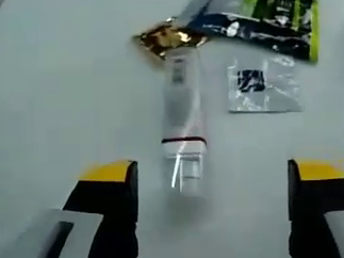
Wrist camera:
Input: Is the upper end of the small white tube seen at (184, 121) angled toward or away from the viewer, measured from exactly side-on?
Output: Away.
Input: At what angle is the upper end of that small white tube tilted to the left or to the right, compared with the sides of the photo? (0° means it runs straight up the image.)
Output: 4 degrees left.
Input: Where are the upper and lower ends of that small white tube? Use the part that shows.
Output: (180, 48) and (189, 194)
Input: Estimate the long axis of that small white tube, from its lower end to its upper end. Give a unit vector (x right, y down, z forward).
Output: x=-0.02, y=-0.92, z=0.40
